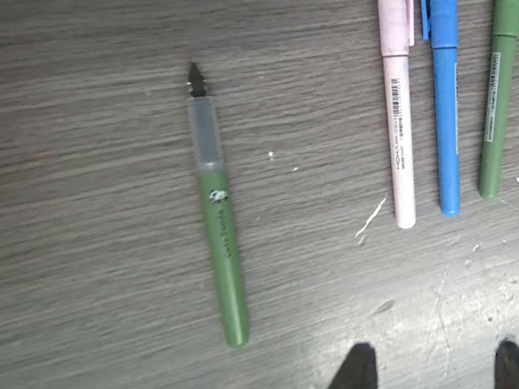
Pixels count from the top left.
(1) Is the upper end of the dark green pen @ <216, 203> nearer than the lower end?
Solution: yes
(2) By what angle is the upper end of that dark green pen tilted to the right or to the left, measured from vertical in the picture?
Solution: left by 9°
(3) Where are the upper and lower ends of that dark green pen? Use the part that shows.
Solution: <194, 62> and <240, 346>
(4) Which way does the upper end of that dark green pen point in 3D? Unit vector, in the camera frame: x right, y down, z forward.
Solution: x=-0.16, y=-0.96, z=-0.21
